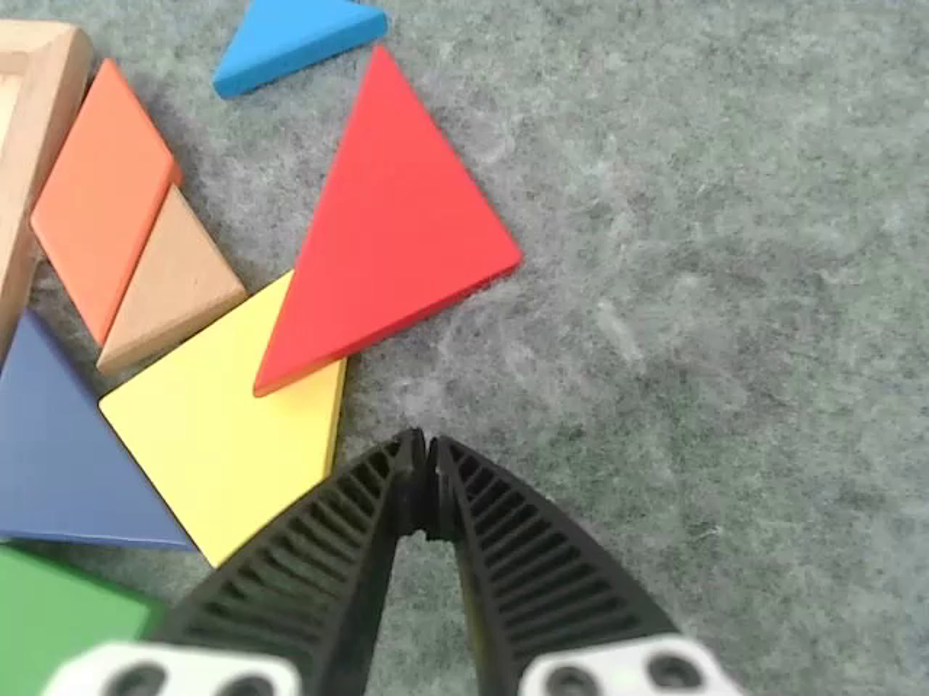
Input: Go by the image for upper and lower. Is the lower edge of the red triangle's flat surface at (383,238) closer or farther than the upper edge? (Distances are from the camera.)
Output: Closer.
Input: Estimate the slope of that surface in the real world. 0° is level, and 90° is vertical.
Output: 6 degrees.
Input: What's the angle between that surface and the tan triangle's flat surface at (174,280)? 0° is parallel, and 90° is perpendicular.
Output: 5 degrees.
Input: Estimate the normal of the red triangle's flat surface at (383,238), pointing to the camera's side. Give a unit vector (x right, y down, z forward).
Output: [0.13, -0.32, -0.94]
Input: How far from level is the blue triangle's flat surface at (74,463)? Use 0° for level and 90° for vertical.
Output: 2 degrees.
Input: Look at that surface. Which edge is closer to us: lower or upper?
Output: The lower edge.
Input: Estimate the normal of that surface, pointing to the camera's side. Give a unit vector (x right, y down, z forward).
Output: [0.05, -0.31, -0.95]
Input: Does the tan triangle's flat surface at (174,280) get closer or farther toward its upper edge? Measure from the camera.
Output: Farther.
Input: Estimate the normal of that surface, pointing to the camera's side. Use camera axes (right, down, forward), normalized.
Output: [0.05, -0.30, -0.95]
